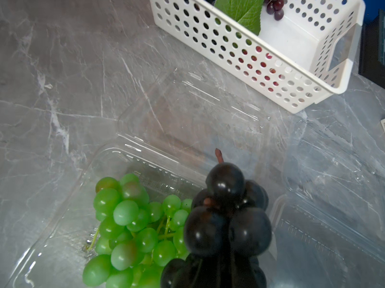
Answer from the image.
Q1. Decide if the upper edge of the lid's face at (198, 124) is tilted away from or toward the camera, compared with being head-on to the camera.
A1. away

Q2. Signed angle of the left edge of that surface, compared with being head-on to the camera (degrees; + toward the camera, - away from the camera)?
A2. 5

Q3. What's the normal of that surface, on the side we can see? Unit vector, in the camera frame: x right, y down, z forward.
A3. (0.04, -0.26, -0.97)

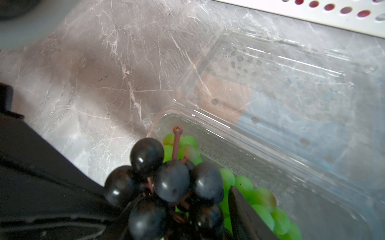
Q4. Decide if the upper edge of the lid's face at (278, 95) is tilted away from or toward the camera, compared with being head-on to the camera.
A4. away

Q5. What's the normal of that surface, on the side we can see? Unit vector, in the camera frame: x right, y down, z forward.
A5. (-0.21, -0.22, -0.95)

